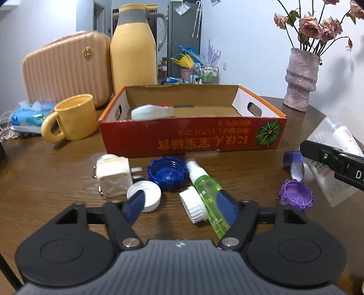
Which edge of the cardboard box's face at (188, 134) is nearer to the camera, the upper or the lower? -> The upper edge
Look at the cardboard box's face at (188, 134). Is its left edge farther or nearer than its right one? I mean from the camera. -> Nearer
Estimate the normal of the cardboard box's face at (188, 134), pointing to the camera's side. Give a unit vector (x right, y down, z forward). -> [0.14, 0.60, -0.79]
